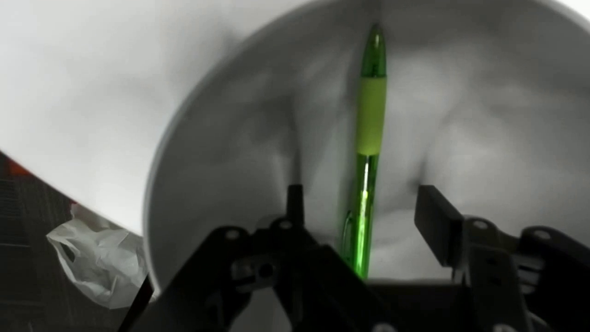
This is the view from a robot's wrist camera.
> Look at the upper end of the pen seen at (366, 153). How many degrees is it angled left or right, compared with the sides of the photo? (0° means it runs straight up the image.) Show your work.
Ends: upper (379, 24); lower (354, 276)
Result: right by 6 degrees
